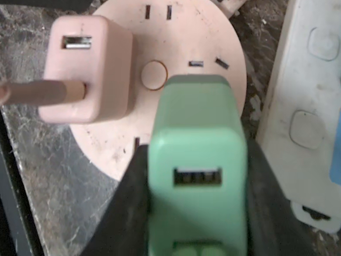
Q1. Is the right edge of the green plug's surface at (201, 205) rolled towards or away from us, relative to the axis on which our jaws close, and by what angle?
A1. 1° away.

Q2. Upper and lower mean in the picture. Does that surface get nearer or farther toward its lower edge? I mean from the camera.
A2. Farther.

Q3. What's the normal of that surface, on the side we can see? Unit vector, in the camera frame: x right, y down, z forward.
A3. x=-0.06, y=0.35, z=-0.93

